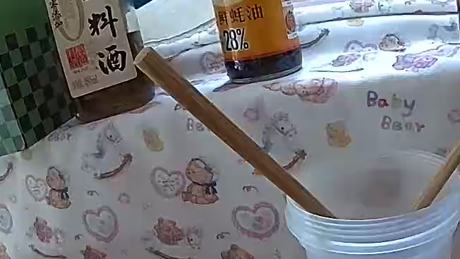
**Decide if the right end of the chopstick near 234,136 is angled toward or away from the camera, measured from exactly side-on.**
away from the camera

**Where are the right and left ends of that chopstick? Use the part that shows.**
329,221 and 139,52

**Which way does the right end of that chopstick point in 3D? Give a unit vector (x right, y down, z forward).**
[0.62, 0.56, 0.55]

